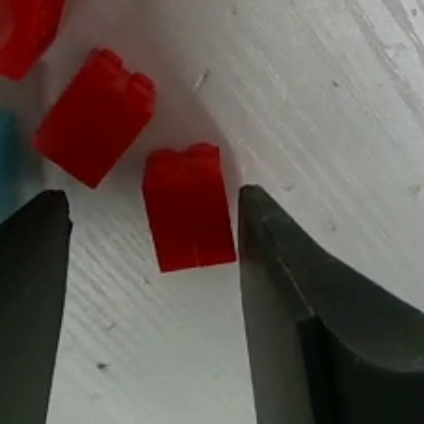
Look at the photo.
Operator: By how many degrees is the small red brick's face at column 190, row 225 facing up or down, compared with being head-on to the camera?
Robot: 28° down
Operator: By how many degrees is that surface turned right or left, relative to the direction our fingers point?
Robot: 1° left
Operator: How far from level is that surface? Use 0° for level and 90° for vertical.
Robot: 1°
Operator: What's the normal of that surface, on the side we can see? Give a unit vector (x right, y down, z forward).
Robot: (0.02, 0.46, -0.89)
